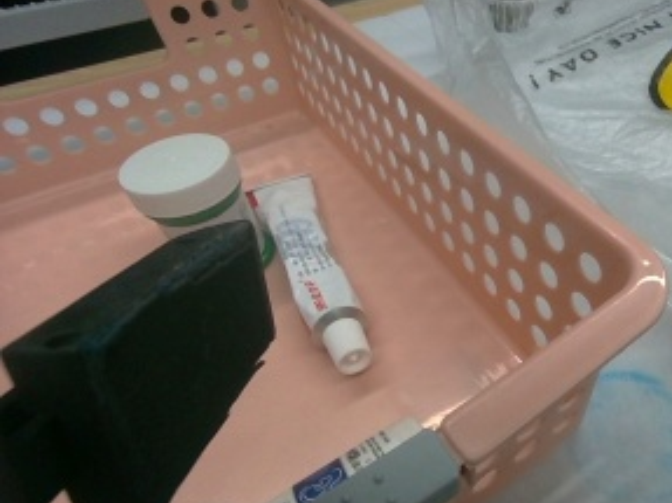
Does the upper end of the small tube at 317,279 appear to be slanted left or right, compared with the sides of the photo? Left
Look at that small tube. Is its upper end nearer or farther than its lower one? Farther
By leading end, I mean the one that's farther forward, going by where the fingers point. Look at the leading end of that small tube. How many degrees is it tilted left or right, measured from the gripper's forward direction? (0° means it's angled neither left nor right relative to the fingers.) Left by 32 degrees
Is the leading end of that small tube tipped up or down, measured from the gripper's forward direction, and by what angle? Up by 27 degrees
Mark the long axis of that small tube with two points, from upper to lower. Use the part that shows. 276,183 and 358,372
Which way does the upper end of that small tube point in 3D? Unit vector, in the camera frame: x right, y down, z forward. x=-0.28, y=-0.58, z=0.76
